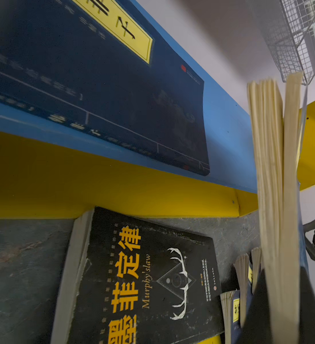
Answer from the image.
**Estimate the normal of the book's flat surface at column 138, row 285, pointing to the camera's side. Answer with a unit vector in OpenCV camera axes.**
(0.68, -0.46, -0.57)

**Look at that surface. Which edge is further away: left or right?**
the right edge

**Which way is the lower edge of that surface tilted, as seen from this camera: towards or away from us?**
towards

